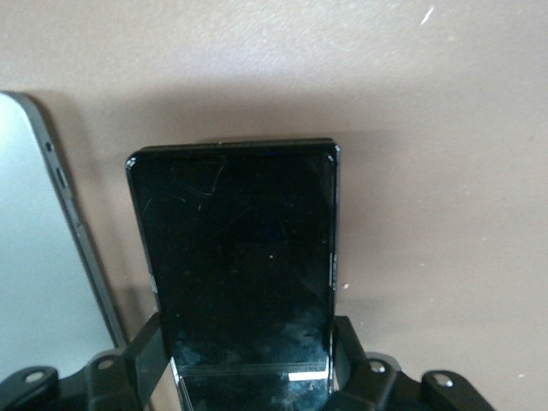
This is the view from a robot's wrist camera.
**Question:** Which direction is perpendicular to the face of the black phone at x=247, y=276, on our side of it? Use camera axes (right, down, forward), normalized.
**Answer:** x=-0.02, y=0.35, z=-0.94

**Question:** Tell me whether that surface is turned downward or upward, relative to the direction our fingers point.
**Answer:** down

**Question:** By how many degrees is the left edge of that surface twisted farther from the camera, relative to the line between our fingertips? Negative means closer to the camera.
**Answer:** 1

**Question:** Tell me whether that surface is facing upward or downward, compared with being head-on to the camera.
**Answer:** down

